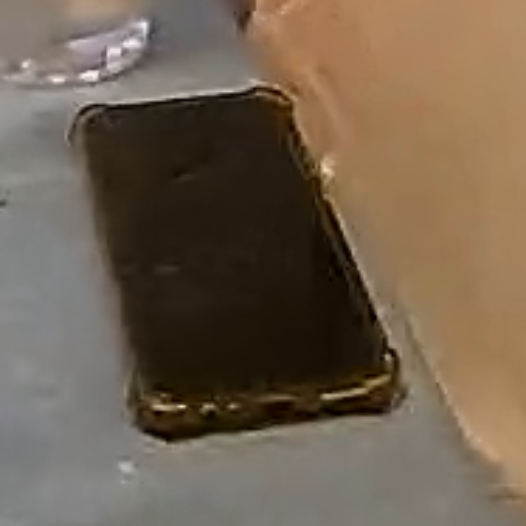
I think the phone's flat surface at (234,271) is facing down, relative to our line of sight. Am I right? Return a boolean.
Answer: False
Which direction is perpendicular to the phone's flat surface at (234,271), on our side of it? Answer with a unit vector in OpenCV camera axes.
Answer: [0.05, -0.80, -0.59]
